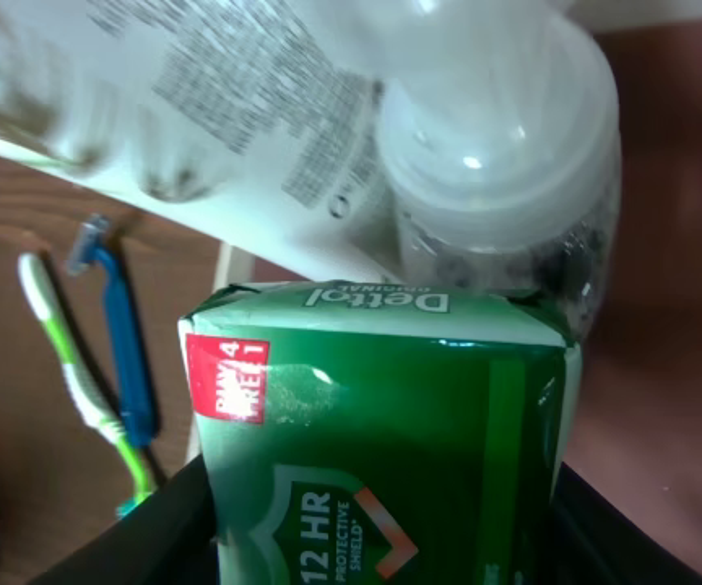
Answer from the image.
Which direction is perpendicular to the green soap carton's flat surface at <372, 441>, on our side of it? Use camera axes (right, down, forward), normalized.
[-0.16, 0.19, -0.97]
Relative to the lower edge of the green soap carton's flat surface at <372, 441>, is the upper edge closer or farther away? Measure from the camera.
Closer.
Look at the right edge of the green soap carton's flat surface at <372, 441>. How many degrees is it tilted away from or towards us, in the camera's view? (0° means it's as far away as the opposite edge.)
Towards us by 8°.
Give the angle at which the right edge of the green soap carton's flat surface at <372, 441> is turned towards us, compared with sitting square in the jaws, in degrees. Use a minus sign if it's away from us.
6
